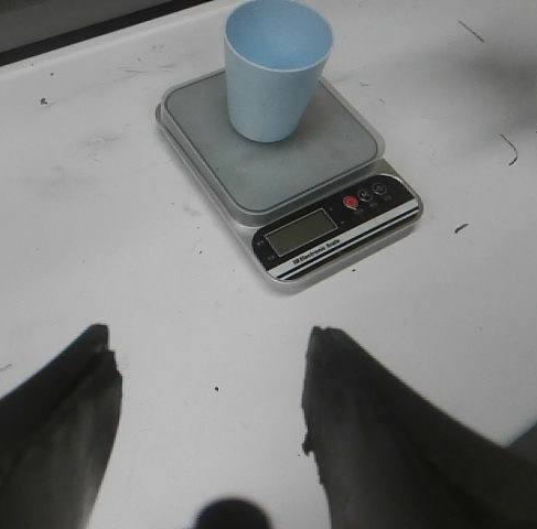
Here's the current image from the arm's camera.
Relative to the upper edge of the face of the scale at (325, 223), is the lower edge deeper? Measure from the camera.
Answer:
no
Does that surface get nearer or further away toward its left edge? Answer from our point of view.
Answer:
nearer
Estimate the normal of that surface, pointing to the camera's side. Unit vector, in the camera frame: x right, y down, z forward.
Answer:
(0.20, -0.40, -0.89)
